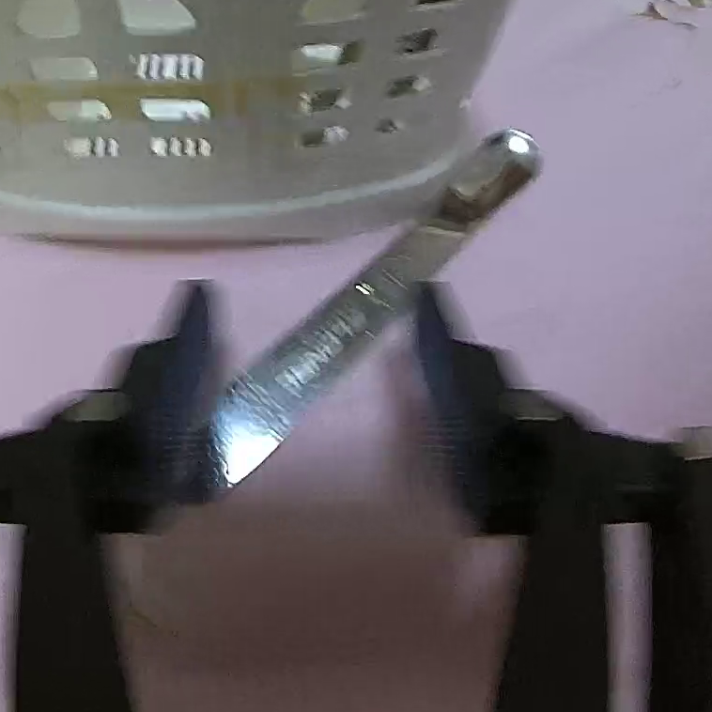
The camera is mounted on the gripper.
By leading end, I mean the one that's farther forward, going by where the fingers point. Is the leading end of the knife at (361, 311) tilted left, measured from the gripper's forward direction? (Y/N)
N
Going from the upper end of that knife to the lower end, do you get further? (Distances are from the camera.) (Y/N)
N
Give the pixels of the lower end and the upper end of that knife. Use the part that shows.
(184, 476) and (525, 133)
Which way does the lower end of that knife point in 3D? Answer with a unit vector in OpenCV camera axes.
x=-0.65, y=0.68, z=-0.33
